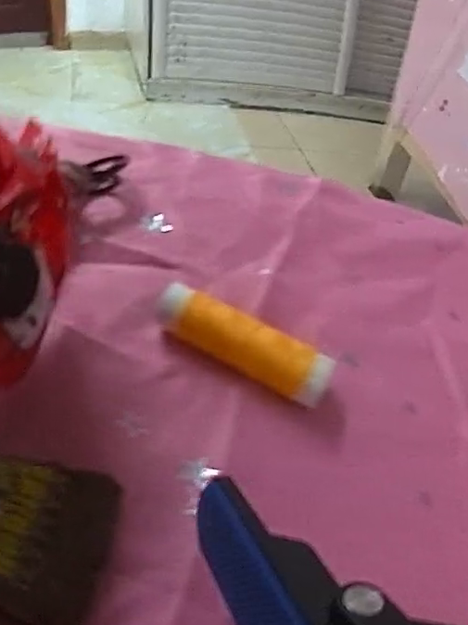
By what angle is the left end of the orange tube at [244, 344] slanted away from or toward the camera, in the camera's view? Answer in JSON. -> {"direction": "away", "degrees": 6}
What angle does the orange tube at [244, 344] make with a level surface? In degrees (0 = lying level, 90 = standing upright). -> 3°
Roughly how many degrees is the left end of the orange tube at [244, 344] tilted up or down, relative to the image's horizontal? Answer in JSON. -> {"direction": "up", "degrees": 29}
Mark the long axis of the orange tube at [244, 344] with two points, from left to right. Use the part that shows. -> [160, 299] and [326, 390]
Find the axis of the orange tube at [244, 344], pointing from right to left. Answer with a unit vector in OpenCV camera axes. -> (-0.88, -0.45, 0.14)
